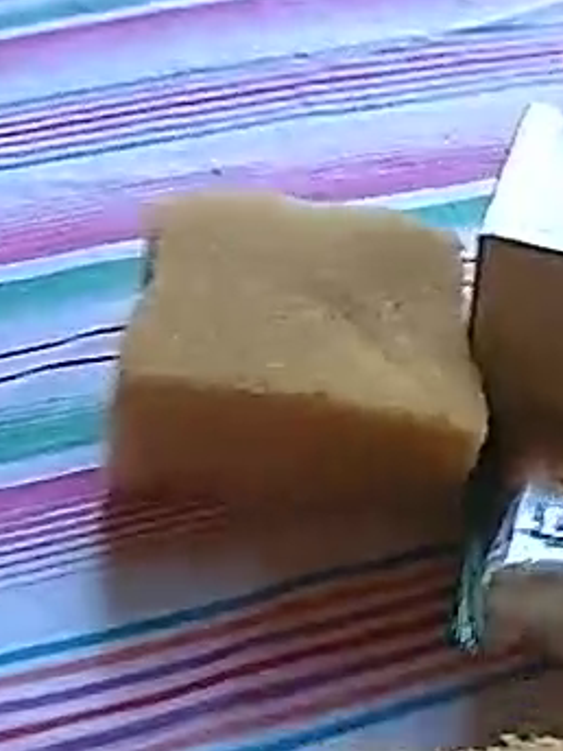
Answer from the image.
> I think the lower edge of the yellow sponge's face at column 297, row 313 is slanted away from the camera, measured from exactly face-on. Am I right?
No
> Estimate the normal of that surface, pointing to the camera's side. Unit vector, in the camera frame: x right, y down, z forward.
(0.05, -0.69, -0.73)
